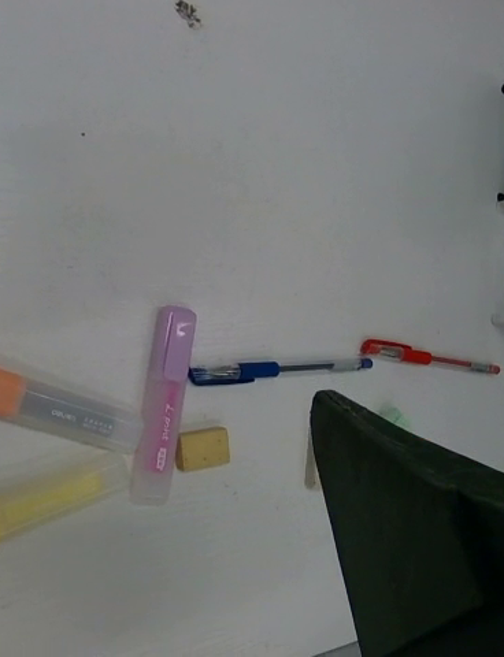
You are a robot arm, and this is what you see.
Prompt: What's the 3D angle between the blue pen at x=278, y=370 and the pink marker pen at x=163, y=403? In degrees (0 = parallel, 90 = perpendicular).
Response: 78 deg

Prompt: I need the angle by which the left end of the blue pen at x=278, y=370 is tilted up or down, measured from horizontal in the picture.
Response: down by 5 deg

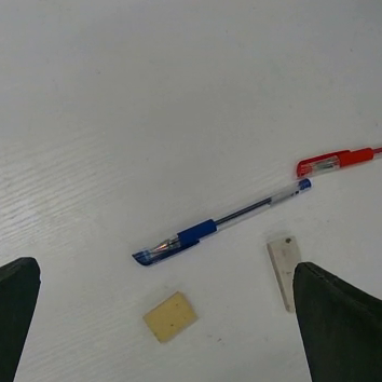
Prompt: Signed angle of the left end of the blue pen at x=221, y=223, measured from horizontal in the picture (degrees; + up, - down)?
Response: -25

